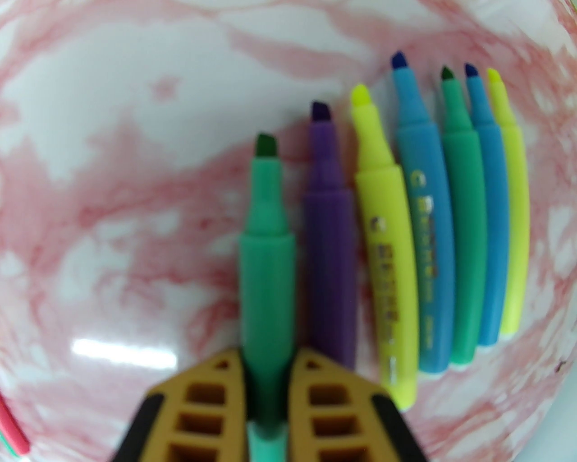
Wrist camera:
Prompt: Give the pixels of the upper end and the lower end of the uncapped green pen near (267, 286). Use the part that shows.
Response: (267, 133) and (268, 433)

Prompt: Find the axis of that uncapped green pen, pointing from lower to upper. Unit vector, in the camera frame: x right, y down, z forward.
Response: [0.00, -0.99, -0.10]

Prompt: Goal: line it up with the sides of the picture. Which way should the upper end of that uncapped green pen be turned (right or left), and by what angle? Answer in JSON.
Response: {"turn": "none", "degrees": 0}

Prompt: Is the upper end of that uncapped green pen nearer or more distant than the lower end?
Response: Nearer

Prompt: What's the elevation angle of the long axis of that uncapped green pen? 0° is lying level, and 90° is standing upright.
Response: 3°

